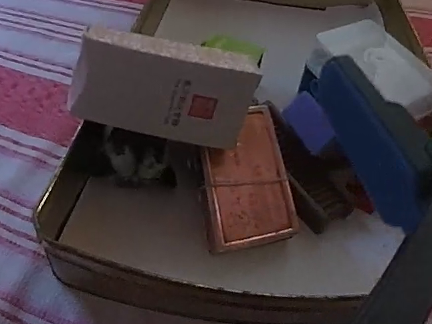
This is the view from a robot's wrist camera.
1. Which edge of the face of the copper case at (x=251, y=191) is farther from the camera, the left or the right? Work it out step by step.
Normal (right, down, forward): [0.23, -0.29, -0.93]
Result: right
